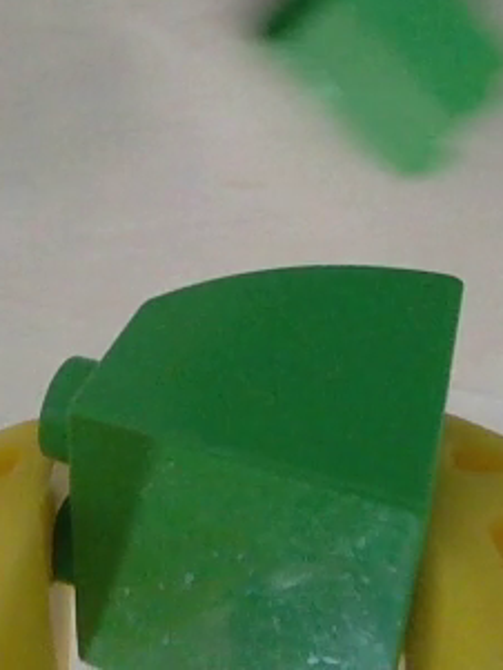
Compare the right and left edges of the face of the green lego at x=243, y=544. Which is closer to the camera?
The right edge.
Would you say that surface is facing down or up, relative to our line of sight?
Down.
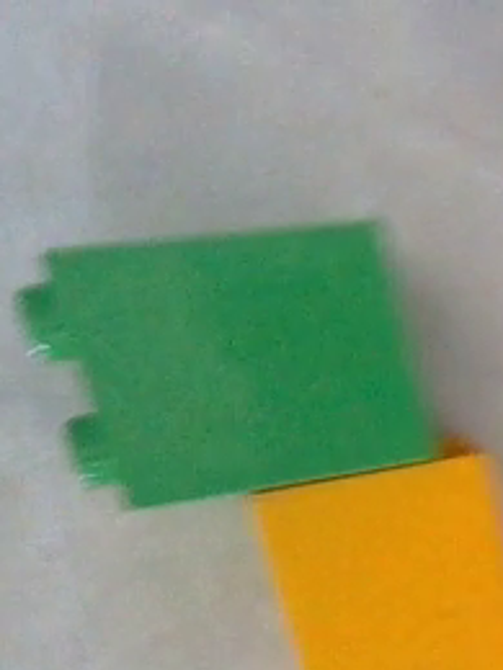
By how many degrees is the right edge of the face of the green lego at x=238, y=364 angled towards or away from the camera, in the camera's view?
Towards the camera by 7 degrees.
